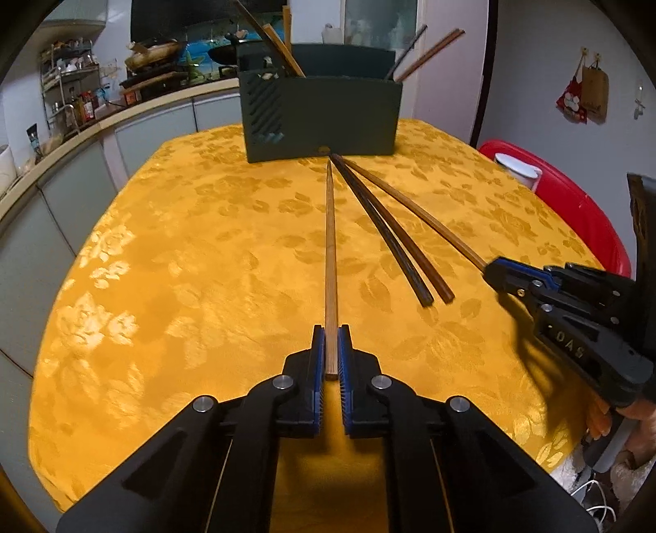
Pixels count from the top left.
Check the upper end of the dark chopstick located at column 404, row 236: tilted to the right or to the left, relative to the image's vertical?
Left.
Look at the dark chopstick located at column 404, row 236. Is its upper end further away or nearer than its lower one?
Further away.
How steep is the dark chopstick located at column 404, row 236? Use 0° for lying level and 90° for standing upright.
1°.
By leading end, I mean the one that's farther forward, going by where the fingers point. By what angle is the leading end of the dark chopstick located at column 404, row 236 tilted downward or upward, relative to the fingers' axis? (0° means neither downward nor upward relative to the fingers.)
31° up.
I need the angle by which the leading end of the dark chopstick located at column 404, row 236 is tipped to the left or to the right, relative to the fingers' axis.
19° left.
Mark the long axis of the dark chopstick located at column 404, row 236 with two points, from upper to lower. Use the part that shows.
column 351, row 175 and column 451, row 301
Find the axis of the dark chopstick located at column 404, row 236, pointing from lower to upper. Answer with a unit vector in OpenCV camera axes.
(-0.29, -0.68, 0.67)
